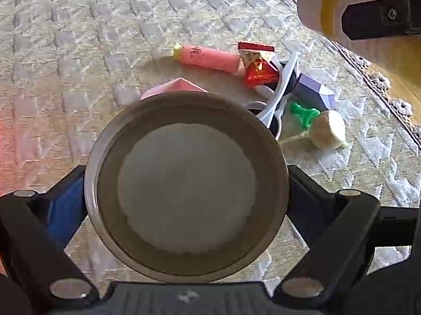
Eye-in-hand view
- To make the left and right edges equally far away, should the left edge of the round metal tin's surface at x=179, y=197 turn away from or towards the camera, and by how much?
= Turn it 1 degree away from the camera.
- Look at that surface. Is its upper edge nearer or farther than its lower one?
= Farther.
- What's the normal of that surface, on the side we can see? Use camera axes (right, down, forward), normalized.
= (0.09, -0.38, -0.92)
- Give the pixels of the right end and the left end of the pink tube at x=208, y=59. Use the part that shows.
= x=244, y=66 and x=172, y=53
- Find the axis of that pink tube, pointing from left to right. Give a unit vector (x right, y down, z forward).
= (0.98, 0.20, -0.04)
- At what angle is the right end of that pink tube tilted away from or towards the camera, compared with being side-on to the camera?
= 5 degrees towards.
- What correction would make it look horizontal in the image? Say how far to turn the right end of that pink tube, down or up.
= Turn it 10 degrees up.
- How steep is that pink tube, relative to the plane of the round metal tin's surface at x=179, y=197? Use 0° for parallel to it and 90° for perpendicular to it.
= 3 degrees.
